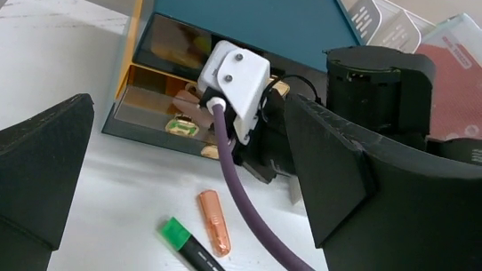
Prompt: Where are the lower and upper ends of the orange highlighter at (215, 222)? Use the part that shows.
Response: (224, 257) and (206, 189)

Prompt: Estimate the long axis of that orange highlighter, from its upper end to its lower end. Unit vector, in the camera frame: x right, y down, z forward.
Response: (0.30, 0.88, -0.37)

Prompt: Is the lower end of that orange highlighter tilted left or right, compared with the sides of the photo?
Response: Right.

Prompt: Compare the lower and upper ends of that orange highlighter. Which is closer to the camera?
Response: Lower.

